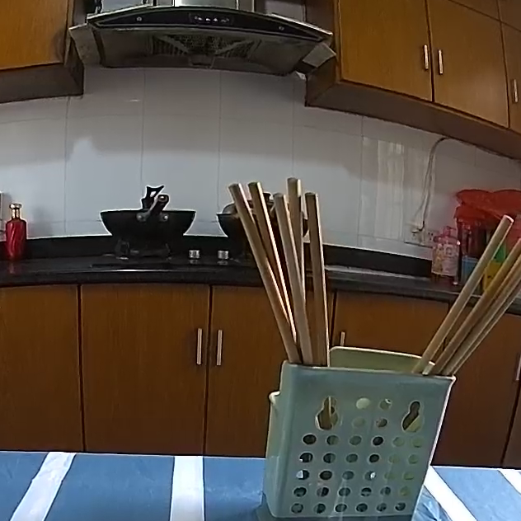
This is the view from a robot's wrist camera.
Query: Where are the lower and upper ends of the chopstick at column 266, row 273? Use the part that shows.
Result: column 296, row 364 and column 233, row 183
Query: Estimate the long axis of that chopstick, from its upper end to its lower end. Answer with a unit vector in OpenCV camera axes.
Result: (0.31, 0.94, 0.17)
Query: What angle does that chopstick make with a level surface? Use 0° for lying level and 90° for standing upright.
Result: 66°
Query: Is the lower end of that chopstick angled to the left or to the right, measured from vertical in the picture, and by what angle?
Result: 19° to the right
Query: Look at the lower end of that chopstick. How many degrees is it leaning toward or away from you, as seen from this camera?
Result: 11° away from me
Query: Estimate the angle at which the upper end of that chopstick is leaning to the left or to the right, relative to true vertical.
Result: 22° to the left
